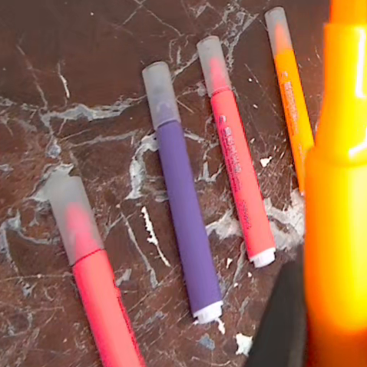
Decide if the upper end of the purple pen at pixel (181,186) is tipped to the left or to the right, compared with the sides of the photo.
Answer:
Left
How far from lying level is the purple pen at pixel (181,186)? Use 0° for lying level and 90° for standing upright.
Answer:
1 degree
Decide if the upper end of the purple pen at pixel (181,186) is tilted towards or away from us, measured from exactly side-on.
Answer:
Away
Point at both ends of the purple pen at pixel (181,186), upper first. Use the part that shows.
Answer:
(154,63) and (210,322)
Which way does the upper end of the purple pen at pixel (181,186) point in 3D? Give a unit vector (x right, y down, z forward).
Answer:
(-0.26, -0.94, 0.22)
